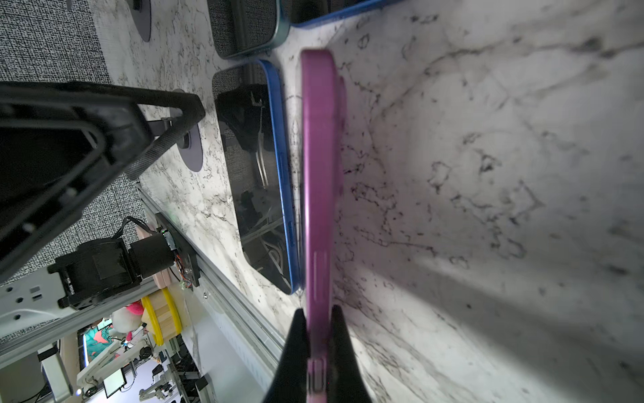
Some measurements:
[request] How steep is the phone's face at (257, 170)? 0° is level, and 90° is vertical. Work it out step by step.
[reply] Normal (right, down, forward): [-0.67, 0.31, -0.68]
Up: [-0.66, 0.29, -0.69]
Result: 1°
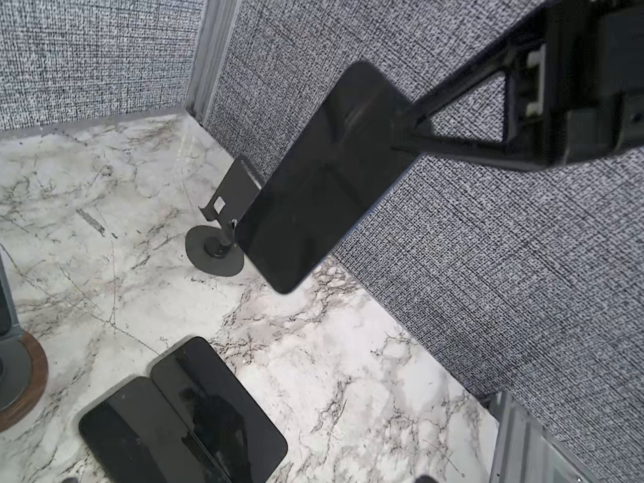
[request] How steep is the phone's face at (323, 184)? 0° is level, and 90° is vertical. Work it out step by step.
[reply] Normal (right, down, forward): [-0.33, 0.13, -0.94]
Up: [0.52, -0.66, -0.54]
Result: 75°
